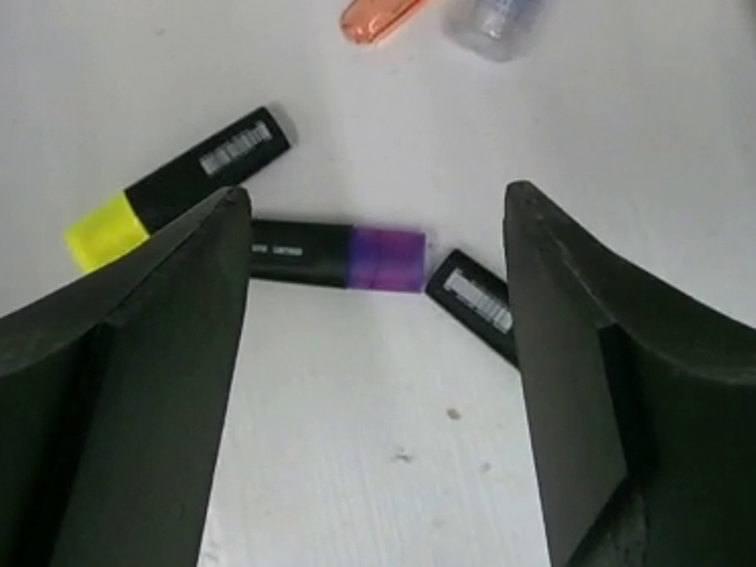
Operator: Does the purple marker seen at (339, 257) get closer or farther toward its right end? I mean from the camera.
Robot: closer
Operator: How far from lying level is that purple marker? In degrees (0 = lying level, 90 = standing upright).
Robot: 1 deg
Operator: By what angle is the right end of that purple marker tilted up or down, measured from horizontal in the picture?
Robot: 7 deg down
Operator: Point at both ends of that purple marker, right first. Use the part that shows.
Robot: (428, 267) and (248, 247)
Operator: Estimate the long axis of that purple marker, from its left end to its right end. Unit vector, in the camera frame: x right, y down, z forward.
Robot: (0.99, 0.12, -0.11)
